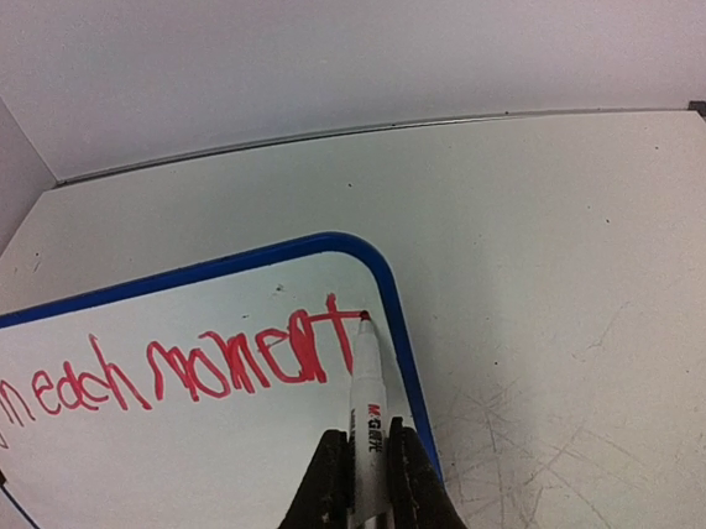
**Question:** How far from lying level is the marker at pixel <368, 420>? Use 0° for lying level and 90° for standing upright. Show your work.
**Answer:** Ends: upper <365, 312>; lower <370, 528>
Axis, lower to upper (right, down, forward): [0.02, -0.35, 0.94]
Up: [-0.23, -0.61, -0.76]
Result: 30 deg.

